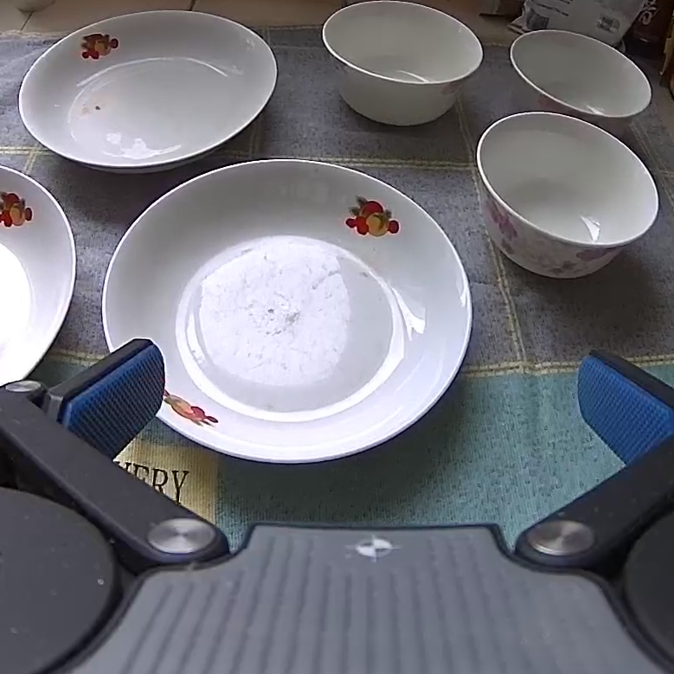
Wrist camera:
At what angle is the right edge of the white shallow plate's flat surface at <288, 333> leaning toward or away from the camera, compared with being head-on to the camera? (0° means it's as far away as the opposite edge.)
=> 0 deg
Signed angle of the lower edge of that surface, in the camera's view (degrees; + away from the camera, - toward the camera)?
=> -33
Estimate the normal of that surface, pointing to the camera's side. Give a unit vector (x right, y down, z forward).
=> (0.06, -0.54, -0.84)
